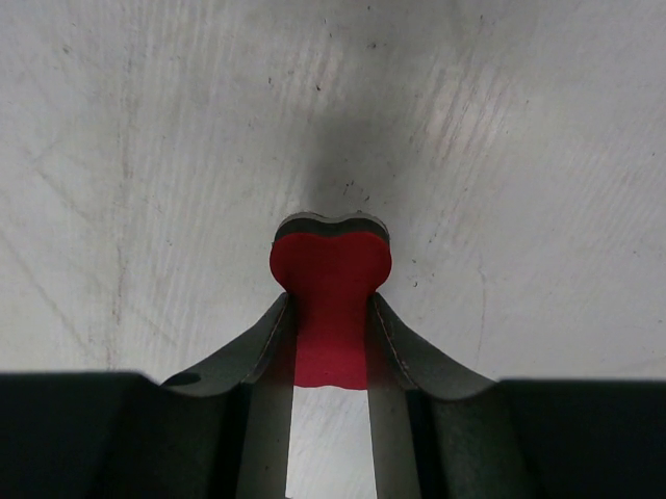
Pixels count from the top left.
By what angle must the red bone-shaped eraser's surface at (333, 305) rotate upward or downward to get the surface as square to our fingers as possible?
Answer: Turn it downward by 21 degrees
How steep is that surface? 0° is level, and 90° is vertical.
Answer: 6 degrees
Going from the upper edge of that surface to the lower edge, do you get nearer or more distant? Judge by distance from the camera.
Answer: More distant
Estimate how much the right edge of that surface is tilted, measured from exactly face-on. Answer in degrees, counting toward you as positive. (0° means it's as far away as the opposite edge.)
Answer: 1
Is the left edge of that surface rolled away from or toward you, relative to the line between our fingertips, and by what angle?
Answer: Away from me by 1 degree
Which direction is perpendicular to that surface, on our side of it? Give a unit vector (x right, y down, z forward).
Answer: x=-0.02, y=0.48, z=-0.87
